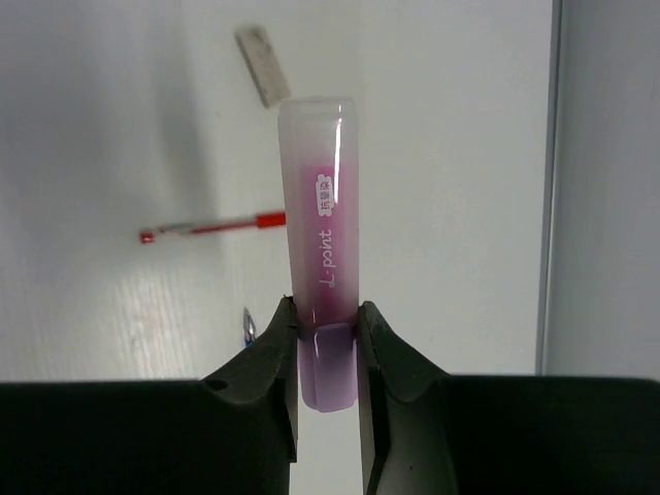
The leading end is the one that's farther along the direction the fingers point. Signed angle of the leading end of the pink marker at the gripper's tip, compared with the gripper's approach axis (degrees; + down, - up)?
-62
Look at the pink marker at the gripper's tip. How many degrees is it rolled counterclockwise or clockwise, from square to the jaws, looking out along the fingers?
1° counterclockwise
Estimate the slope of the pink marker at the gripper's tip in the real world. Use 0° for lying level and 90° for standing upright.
9°
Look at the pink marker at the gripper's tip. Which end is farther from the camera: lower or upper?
lower
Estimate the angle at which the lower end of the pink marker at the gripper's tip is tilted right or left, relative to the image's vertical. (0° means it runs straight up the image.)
2° right
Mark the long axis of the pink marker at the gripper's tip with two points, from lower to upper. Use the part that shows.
[328, 411] and [316, 98]
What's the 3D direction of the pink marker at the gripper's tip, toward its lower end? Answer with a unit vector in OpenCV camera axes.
[0.03, 0.94, 0.34]
